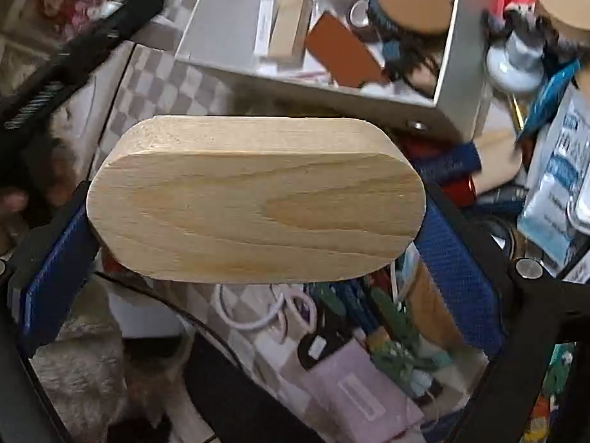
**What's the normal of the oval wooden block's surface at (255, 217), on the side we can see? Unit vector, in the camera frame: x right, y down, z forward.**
(0.11, 0.63, -0.77)

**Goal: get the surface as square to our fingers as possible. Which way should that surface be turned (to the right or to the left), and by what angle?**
turn it left by 2°

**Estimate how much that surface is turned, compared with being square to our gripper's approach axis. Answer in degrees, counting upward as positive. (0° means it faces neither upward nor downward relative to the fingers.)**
-4

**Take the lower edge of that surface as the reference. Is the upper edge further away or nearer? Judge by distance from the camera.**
nearer

